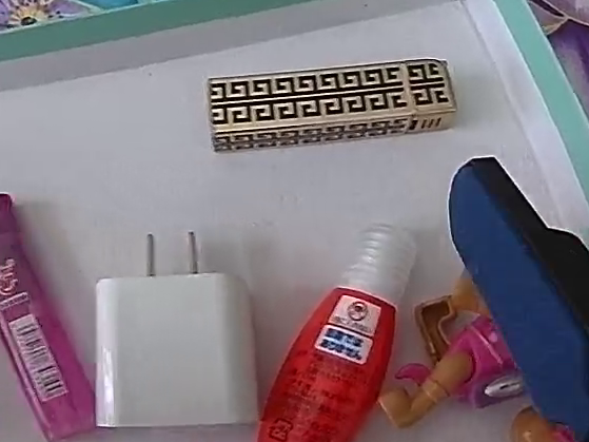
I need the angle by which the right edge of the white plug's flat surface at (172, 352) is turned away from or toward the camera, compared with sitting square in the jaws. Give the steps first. Normal (right, down, forward): x=0.05, y=-0.28, z=-0.96
Line between the fingertips: x=0.99, y=-0.02, z=0.12
Result: Toward by 3°
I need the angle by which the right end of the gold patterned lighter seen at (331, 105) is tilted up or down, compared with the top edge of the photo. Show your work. Ends: right (452, 86); left (209, 120)
Result: Up by 8°
